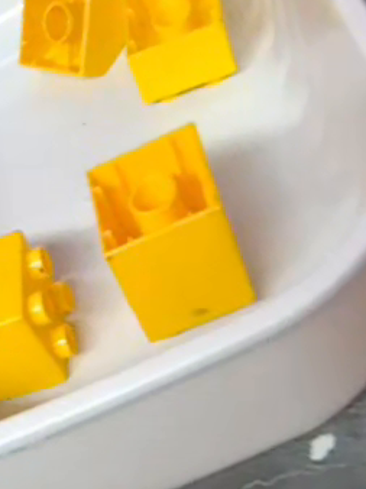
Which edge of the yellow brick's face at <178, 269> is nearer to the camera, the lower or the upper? The upper edge.
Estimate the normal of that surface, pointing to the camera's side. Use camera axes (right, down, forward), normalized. [0.20, 0.70, -0.68]
